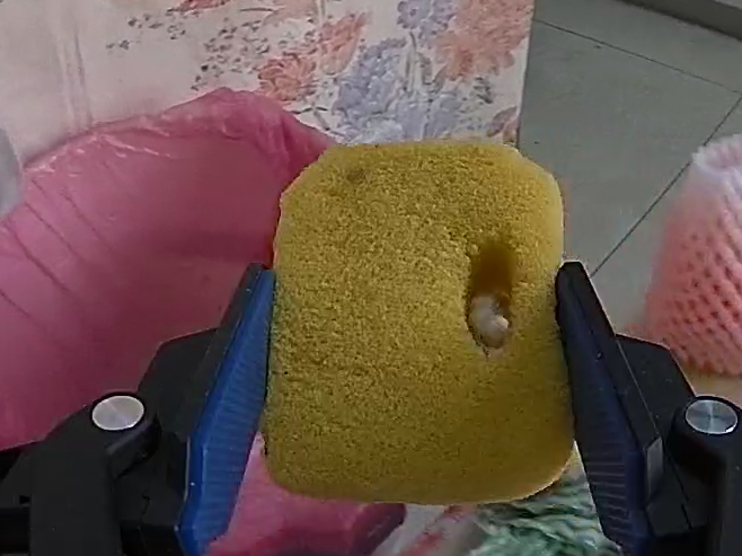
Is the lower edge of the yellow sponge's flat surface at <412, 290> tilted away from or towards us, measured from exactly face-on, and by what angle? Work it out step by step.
Normal (right, down, forward): x=-0.13, y=-0.43, z=-0.89
Result: 25 degrees towards.
